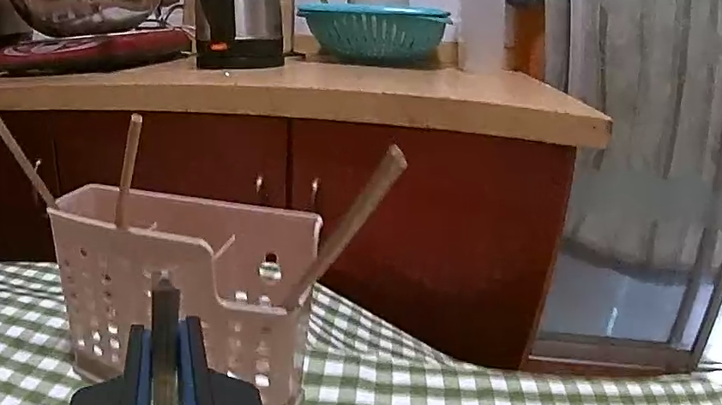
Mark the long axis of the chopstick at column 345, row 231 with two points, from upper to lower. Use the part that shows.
column 403, row 151 and column 284, row 309

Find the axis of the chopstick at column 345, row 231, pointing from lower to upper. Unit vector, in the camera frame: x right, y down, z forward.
(0.48, -0.65, -0.59)

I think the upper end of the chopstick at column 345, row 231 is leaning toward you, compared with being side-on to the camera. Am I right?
yep

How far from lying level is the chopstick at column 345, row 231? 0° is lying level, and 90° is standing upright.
57°

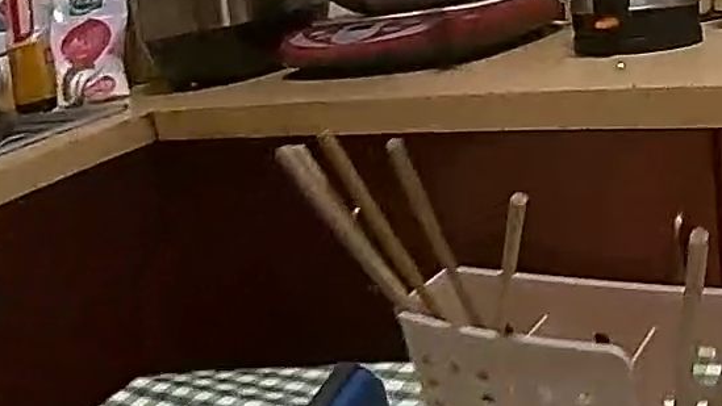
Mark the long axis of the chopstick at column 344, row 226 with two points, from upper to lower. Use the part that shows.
column 285, row 143 and column 407, row 307

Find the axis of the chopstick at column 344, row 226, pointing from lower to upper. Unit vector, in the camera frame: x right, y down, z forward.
(-0.57, -0.77, -0.27)

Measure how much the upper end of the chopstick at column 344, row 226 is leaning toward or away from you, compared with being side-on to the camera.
toward by 17°

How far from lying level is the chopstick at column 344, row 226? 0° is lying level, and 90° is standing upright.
66°

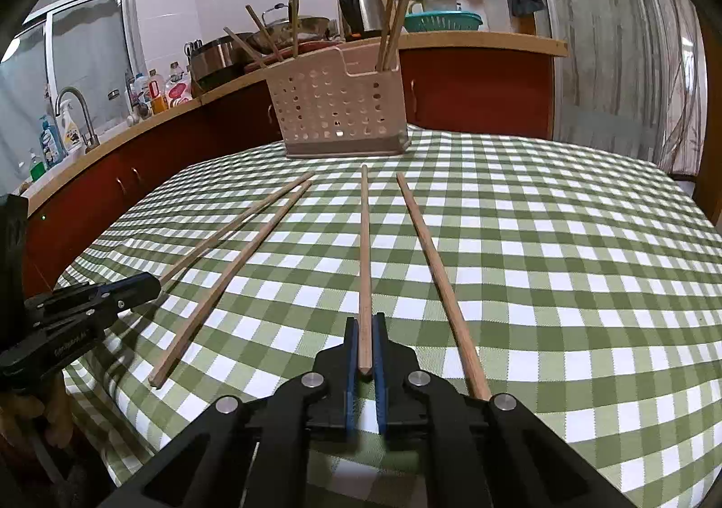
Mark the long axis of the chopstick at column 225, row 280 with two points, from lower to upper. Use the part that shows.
column 152, row 386 and column 311, row 181

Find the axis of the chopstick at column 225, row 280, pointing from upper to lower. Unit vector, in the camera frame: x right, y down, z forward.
(-0.26, 0.62, -0.73)

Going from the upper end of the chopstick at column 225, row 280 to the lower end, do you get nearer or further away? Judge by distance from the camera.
nearer

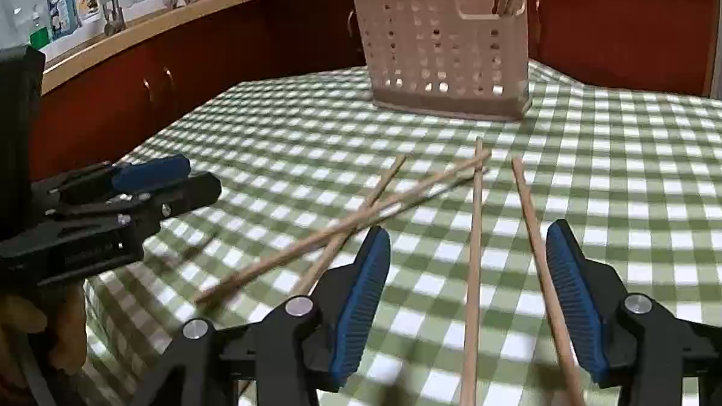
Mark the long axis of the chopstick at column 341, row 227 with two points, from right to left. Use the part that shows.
column 489, row 151 and column 195, row 299

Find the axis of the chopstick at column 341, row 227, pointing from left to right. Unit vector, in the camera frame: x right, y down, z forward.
(0.88, -0.44, 0.20)

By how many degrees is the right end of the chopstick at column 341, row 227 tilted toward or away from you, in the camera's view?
away by 9°

